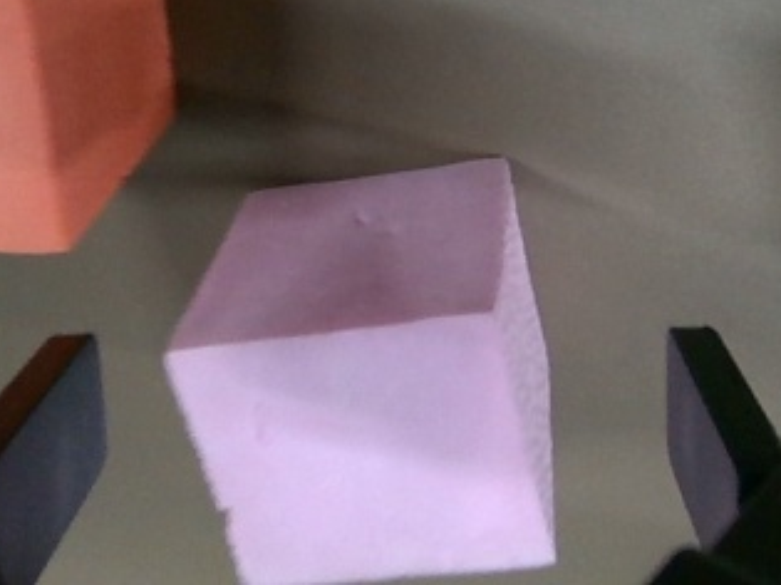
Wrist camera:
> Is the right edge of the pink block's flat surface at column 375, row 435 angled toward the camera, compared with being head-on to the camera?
yes
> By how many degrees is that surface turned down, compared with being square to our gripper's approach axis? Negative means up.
8
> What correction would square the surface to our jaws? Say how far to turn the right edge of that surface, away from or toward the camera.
turn it away from the camera by 5 degrees
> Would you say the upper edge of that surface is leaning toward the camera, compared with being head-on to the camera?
yes
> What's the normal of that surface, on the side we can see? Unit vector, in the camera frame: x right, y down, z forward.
x=-0.12, y=0.53, z=-0.84
